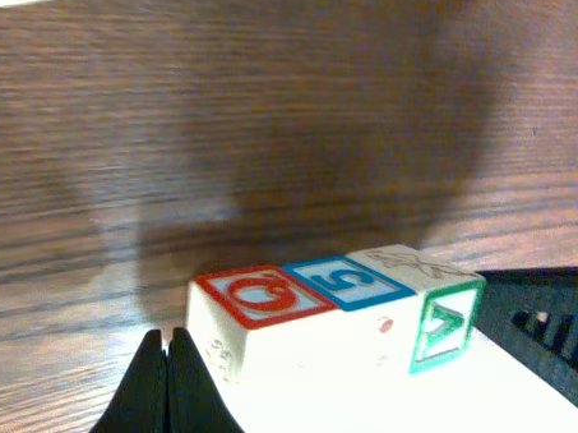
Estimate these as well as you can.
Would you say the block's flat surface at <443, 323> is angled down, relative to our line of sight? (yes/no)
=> yes
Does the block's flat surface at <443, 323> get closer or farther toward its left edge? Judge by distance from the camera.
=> closer
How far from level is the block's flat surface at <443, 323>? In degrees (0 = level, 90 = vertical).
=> 3°
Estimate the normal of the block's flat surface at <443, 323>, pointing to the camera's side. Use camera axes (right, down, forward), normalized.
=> [0.65, 0.23, -0.73]
